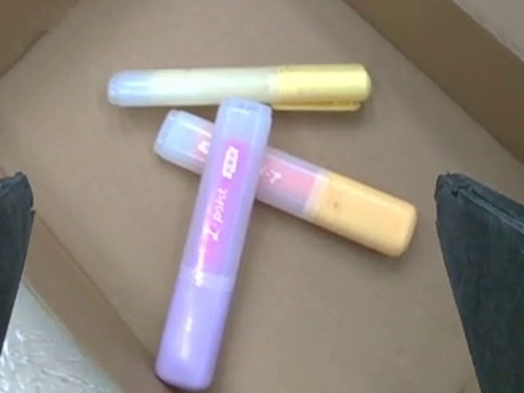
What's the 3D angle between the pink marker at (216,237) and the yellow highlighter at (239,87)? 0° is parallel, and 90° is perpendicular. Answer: 78°
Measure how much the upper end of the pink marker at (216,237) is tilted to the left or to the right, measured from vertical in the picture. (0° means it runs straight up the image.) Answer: 13° to the right
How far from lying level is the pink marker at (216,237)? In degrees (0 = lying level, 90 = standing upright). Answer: 9°
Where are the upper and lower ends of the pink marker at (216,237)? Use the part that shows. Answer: (248,101) and (180,387)
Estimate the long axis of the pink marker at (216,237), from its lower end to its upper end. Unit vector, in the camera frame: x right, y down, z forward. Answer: [0.23, -0.97, 0.03]
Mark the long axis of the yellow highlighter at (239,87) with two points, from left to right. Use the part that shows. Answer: (107,86) and (369,88)
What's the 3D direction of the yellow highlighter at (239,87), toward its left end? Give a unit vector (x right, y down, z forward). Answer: [-1.00, -0.02, 0.05]
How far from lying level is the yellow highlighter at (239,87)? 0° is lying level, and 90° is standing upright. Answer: 2°
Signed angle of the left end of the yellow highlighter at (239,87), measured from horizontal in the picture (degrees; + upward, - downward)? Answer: 0
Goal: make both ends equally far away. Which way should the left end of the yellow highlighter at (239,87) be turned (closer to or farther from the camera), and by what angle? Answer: Turn it 5° closer to the camera
